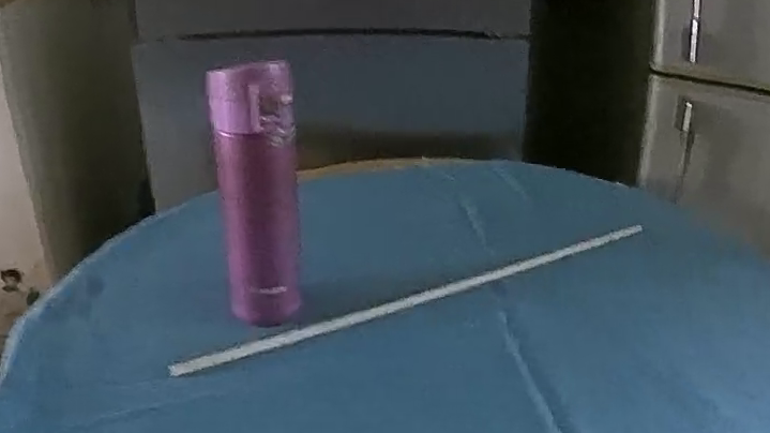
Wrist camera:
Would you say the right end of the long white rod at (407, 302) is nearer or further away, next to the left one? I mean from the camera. Further away.
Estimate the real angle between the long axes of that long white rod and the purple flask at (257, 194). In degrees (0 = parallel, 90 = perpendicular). 88°.
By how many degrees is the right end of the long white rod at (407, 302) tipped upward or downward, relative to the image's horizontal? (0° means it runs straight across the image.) Up by 17°.
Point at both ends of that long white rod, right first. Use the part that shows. (640, 228) and (168, 372)
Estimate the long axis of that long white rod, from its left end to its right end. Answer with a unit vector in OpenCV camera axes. [0.84, -0.20, 0.50]
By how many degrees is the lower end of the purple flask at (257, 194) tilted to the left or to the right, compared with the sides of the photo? Right by 5°.
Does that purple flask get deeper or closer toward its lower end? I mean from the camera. Deeper.
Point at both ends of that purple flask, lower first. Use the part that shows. (268, 326) and (244, 62)
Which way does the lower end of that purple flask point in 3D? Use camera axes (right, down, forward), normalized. [-0.03, 0.89, 0.46]
